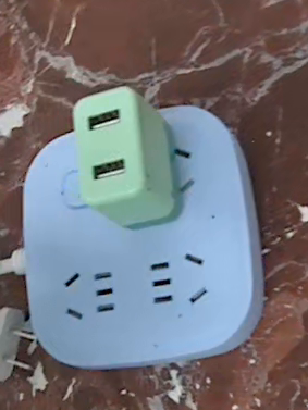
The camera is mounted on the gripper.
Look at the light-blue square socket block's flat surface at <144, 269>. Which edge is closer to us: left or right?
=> Right
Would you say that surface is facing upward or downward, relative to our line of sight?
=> Up
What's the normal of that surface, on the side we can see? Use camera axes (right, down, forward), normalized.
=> [-0.31, -0.22, -0.92]
